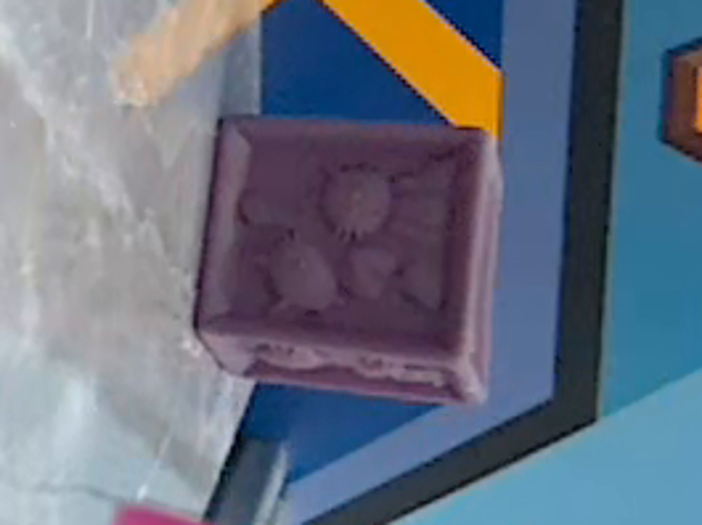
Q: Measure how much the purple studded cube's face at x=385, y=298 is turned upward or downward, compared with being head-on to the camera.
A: 9° up
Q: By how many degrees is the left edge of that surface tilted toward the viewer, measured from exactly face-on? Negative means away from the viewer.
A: 4
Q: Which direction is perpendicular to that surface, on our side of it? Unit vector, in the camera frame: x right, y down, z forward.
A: (0.05, -0.16, -0.99)
